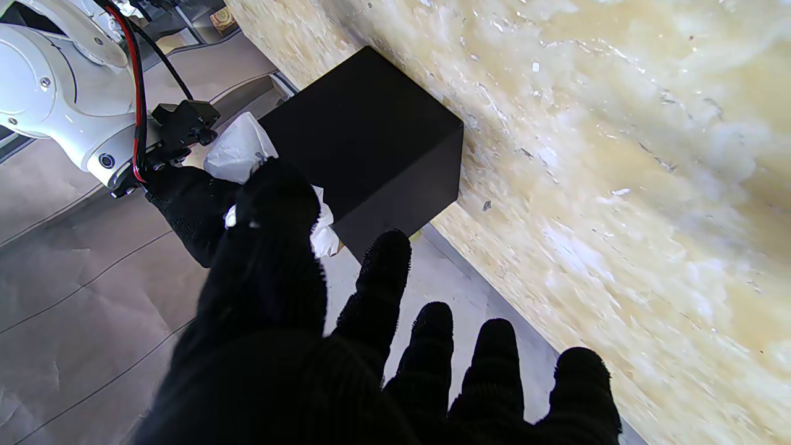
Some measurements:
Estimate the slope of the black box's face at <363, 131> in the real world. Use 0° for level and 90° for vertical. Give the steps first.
Normal (right, down, forward): [-0.11, -0.40, -0.91]
Up: [-0.77, 0.62, -0.17]
Result: 90°

